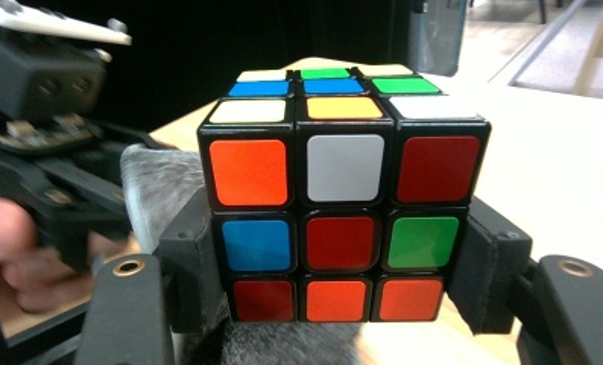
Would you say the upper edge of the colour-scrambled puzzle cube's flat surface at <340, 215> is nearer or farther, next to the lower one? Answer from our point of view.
nearer
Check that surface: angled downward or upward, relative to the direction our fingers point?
downward
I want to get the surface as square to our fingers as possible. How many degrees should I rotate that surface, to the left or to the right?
turn it to the left by 1 deg
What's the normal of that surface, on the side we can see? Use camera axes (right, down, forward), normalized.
[0.03, 0.44, -0.90]
